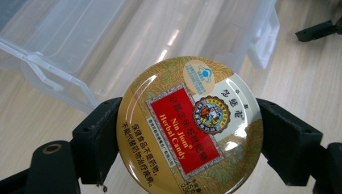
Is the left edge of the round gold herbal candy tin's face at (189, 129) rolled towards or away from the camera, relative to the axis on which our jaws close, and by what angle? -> 1° away from the camera
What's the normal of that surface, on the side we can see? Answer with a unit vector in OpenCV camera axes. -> [-0.02, -0.14, -0.99]
